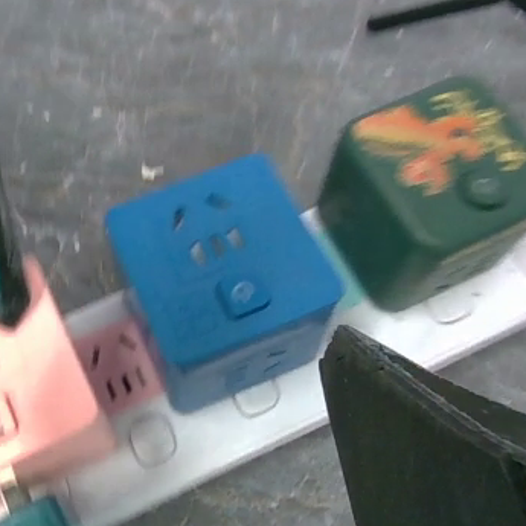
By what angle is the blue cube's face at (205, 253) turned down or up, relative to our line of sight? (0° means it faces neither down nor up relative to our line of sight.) 22 deg up
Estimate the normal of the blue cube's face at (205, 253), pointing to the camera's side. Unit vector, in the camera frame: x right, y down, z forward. (0.11, -0.36, -0.93)
